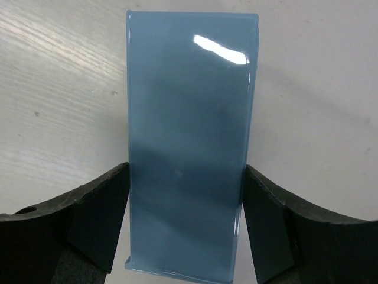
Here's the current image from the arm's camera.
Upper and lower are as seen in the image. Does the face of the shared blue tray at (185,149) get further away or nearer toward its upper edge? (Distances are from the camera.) Nearer
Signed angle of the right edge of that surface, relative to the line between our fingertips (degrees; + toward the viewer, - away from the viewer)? 6
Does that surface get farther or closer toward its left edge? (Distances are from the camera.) Farther
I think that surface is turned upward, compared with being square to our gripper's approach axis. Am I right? Yep
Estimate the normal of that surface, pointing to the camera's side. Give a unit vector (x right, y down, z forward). [-0.14, 0.21, -0.97]
